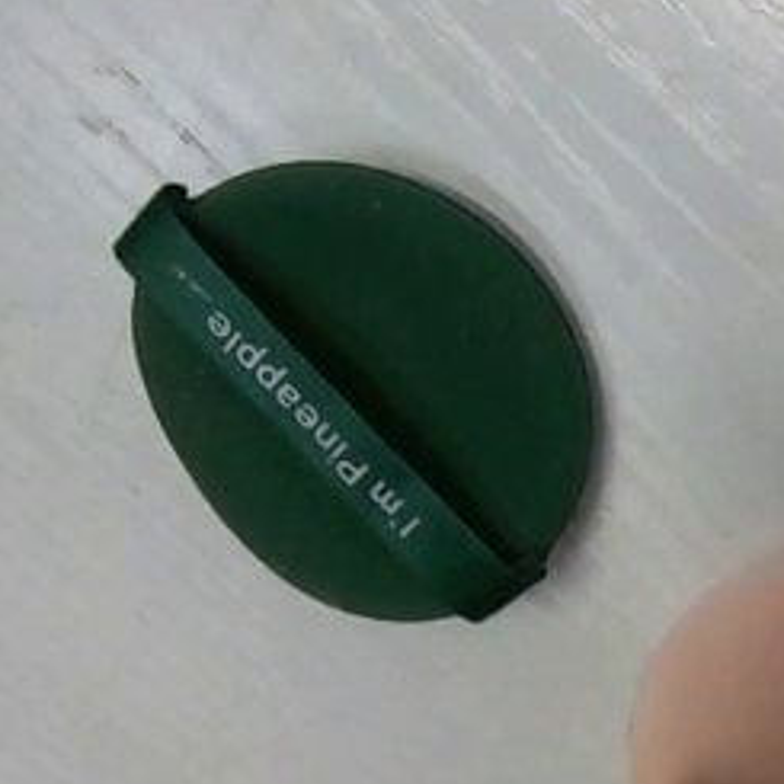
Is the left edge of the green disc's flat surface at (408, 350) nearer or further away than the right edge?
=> Further away.
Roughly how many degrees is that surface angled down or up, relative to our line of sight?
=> Down by 4°.
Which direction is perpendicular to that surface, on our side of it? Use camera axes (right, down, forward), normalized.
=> x=-0.28, y=0.09, z=-0.96
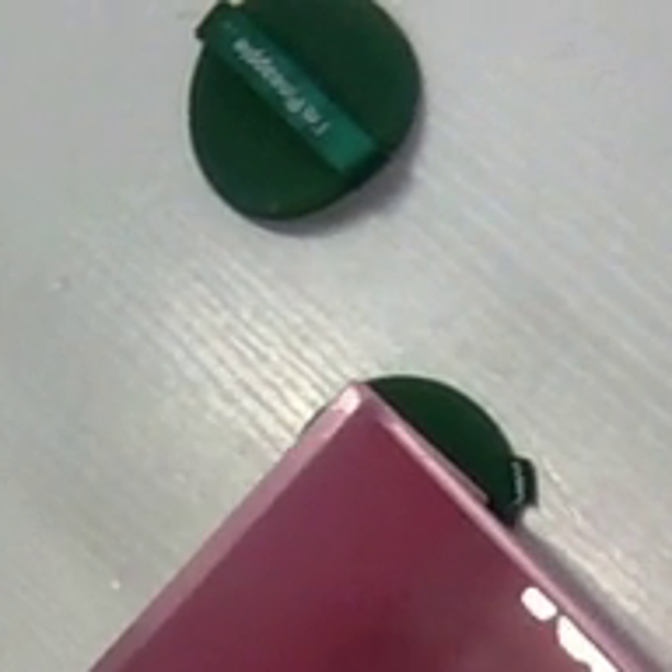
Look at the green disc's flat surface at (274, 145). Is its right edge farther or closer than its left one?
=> Closer.
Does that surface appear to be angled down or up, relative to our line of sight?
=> Up.
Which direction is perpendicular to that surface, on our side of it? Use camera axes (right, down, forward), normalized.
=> x=-0.52, y=-0.15, z=-0.84
